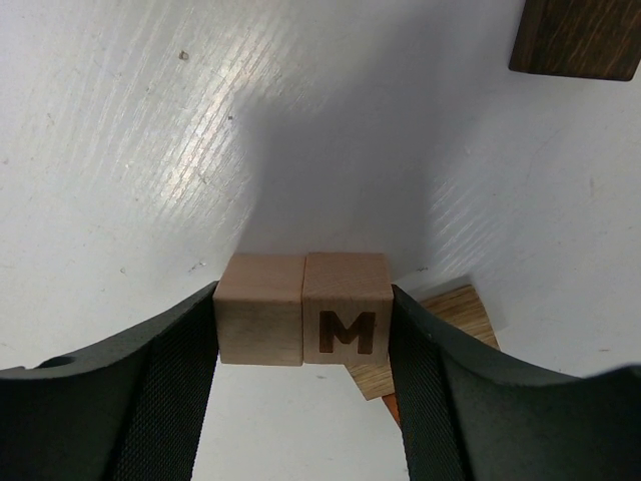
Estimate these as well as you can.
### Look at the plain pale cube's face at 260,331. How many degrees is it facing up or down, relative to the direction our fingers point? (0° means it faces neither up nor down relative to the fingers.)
up by 25 degrees

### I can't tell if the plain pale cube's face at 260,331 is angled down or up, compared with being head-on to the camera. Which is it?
down

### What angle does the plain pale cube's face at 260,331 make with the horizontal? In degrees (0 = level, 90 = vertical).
3 degrees

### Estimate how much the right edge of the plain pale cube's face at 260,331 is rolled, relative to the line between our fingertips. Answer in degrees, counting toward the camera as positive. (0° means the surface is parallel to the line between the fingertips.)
2

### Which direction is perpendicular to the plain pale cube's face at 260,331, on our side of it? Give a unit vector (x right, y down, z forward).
(-0.05, 0.42, -0.91)

